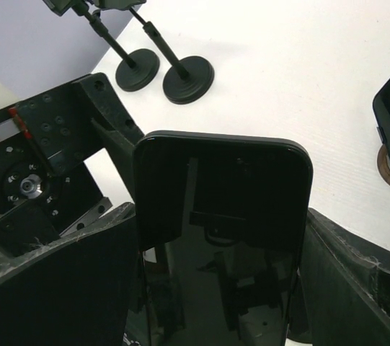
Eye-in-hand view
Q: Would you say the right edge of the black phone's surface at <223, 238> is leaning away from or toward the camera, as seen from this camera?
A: Toward.
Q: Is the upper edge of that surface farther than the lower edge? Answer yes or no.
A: No.
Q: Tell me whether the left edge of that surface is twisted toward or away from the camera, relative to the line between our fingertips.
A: Away.
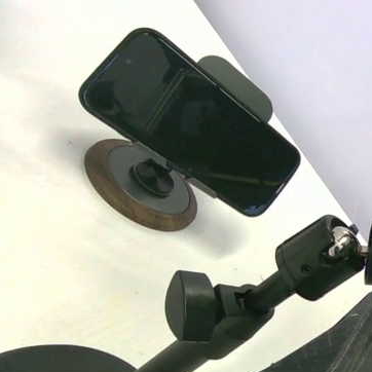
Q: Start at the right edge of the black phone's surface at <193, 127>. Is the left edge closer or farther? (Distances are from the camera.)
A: Closer.
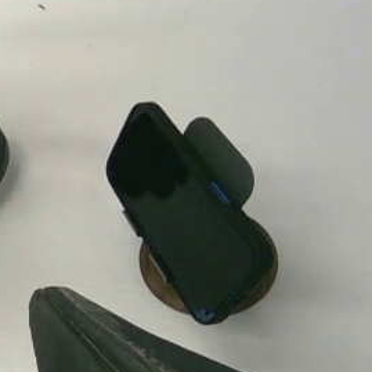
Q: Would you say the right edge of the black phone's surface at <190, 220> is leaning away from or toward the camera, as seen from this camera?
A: Toward.
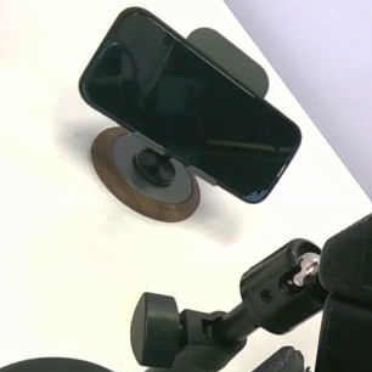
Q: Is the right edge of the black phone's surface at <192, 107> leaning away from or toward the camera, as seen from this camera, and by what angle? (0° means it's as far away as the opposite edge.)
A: 9° away.
